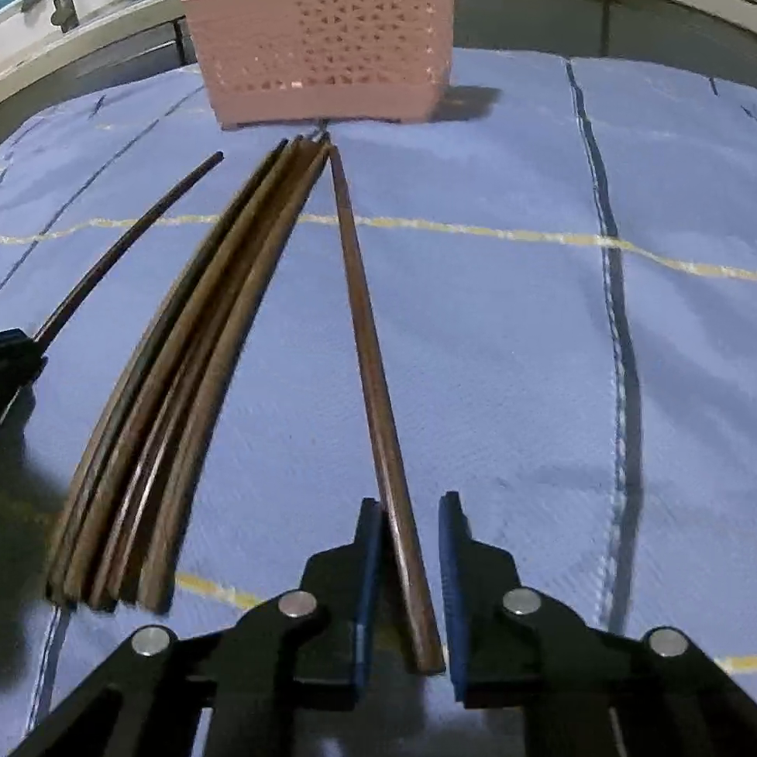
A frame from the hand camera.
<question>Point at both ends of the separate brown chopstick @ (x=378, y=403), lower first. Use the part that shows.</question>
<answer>(x=433, y=674) and (x=331, y=131)</answer>
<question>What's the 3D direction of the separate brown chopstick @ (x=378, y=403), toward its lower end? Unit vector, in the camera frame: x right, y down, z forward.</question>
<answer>(0.15, 0.79, -0.60)</answer>
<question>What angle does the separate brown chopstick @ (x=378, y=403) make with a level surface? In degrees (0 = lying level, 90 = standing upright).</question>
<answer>1 deg</answer>
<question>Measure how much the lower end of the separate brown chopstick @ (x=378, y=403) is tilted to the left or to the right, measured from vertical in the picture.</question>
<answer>Right by 11 deg</answer>
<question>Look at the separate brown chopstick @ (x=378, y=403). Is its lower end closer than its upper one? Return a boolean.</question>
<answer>True</answer>
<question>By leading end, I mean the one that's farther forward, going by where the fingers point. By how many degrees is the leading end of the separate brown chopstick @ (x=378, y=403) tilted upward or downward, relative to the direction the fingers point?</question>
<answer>Up by 41 deg</answer>
